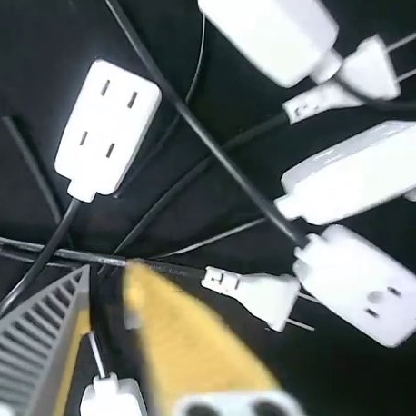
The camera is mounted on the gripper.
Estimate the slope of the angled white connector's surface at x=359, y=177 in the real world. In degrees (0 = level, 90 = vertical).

6°

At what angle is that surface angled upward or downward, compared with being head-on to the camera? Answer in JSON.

{"direction": "down", "degrees": 8}

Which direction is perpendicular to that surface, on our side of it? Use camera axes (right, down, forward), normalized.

x=-0.01, y=0.19, z=-0.98

